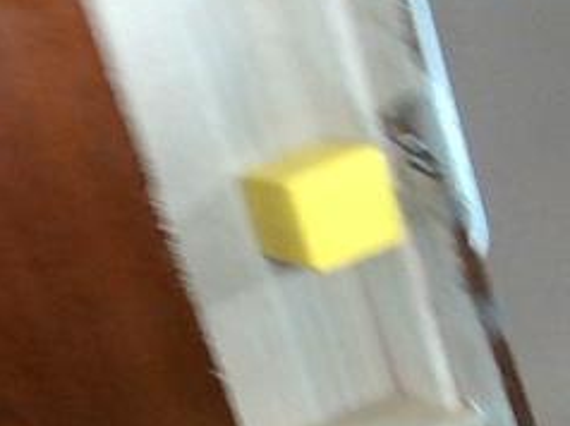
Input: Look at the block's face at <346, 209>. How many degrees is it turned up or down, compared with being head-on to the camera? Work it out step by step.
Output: Normal (right, down, forward): x=0.50, y=0.11, z=-0.86
Result: 7 deg down
